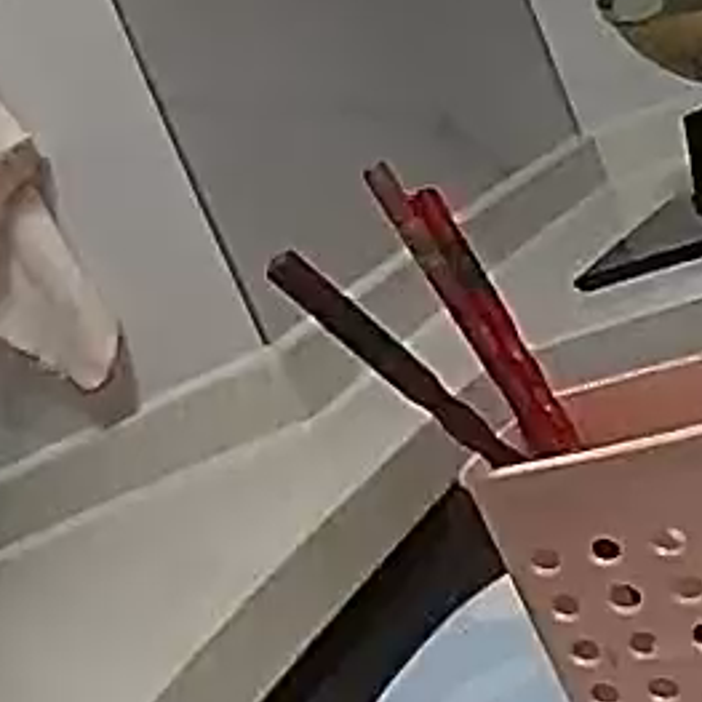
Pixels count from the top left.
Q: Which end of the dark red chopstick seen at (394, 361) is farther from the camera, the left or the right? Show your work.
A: Ends: left (275, 257); right (512, 467)
Axis, right to left (right, down, forward): (-0.73, -0.65, -0.23)
Result: The right end.
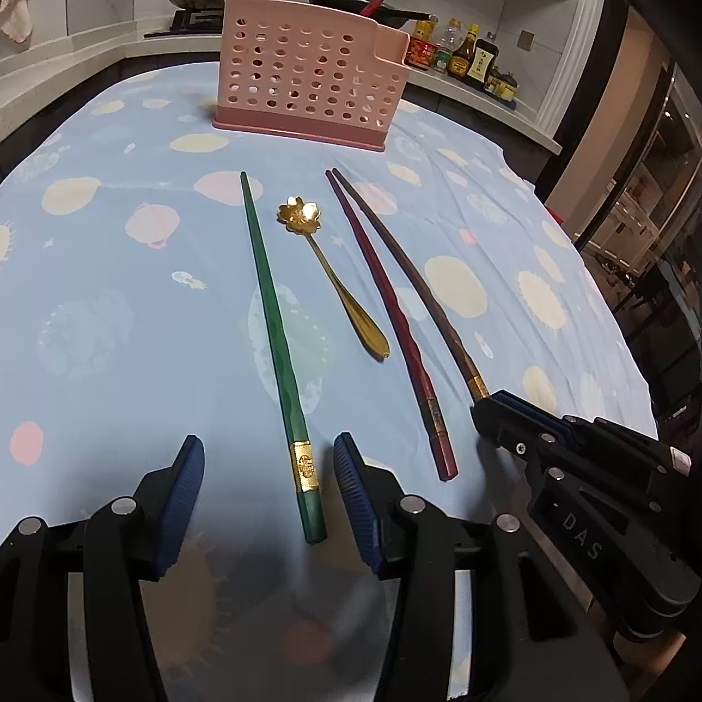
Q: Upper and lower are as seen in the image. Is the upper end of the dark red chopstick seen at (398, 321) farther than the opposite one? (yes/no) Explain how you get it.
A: Ends: upper (326, 171); lower (449, 480)
Axis, lower to upper (right, down, forward): (-0.25, -0.85, 0.46)
Result: Yes.
